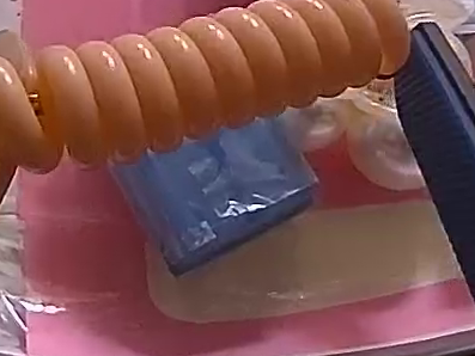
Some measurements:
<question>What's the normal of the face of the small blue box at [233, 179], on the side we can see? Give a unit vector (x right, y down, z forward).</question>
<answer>[0.19, -0.23, -0.95]</answer>
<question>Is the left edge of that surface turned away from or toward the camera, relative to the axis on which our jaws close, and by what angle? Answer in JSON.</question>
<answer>{"direction": "toward", "degrees": 6}</answer>
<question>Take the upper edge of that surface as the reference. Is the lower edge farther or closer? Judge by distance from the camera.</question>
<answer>Closer</answer>
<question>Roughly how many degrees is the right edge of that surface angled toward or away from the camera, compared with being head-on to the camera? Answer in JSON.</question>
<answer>{"direction": "away", "degrees": 11}</answer>
